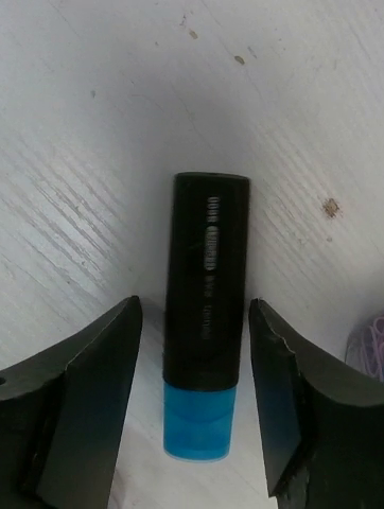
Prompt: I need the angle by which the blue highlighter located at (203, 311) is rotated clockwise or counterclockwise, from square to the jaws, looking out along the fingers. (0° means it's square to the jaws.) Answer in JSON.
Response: {"direction": "clockwise", "degrees": 2}

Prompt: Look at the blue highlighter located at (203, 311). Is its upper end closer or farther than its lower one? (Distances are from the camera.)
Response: Closer.

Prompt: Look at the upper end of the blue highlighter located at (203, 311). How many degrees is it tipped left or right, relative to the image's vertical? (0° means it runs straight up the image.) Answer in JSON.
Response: {"direction": "right", "degrees": 2}

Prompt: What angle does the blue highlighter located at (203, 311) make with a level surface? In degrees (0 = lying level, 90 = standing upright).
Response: 5 deg.

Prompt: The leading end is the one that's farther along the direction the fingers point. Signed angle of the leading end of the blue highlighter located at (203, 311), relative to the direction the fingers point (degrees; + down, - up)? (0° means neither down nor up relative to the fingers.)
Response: -55

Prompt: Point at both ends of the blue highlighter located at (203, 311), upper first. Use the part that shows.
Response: (208, 173) and (199, 461)

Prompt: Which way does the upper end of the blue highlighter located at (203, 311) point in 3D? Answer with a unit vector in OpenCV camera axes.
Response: [0.02, -0.97, -0.26]

